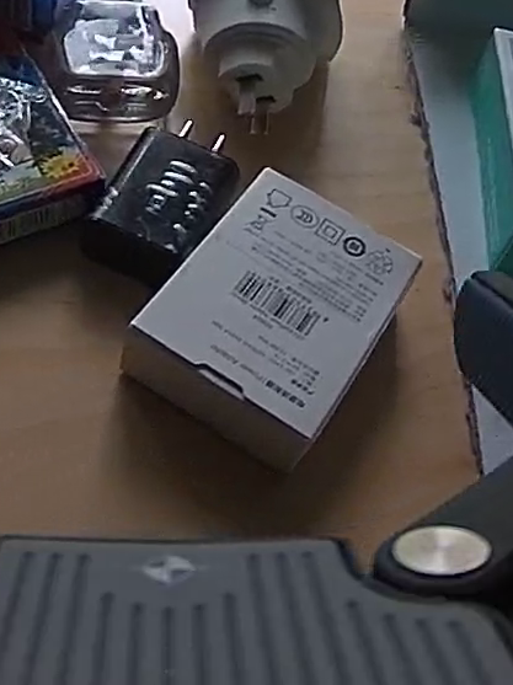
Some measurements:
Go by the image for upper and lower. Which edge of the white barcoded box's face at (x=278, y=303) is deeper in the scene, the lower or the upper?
the upper edge

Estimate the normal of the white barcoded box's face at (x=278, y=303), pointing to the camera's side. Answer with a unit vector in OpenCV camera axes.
(0.23, -0.49, -0.84)

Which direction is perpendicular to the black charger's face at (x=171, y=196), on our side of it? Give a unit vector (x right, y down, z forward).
(0.25, -0.47, -0.85)

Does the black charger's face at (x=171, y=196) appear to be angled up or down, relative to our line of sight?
up

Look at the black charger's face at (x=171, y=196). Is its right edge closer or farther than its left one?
farther

